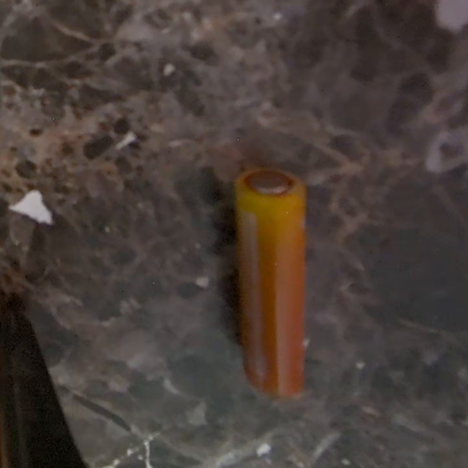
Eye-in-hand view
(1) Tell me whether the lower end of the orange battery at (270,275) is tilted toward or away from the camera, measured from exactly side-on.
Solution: Away.
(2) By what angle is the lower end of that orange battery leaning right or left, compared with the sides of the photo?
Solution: Right by 2°.
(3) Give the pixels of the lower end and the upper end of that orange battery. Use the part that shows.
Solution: (273,395) and (266,169)
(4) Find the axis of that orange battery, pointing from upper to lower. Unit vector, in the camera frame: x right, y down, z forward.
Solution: x=-0.01, y=0.80, z=0.60
